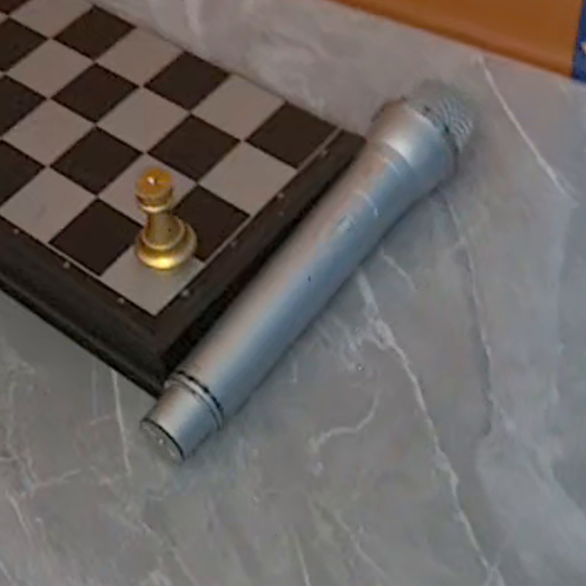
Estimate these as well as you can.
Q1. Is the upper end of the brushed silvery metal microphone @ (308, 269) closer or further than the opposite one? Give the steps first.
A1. Ends: upper (459, 93); lower (159, 441)
Axis, lower to upper (right, down, forward): (0.61, -0.66, 0.44)
Result: Further

